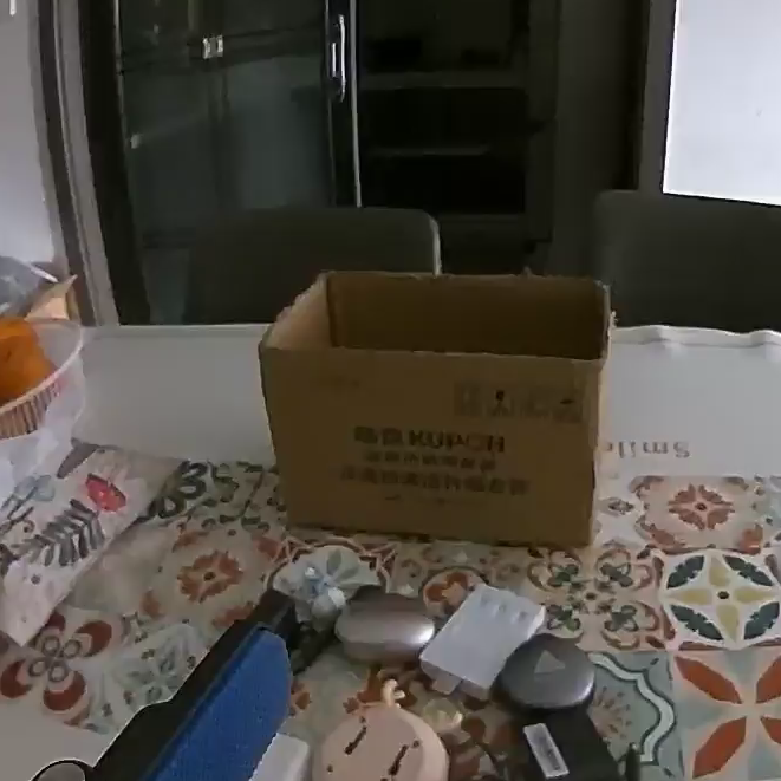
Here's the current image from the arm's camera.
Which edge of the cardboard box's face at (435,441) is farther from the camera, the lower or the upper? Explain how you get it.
Normal (right, down, forward): [-0.25, 0.49, -0.83]
Result: Lower
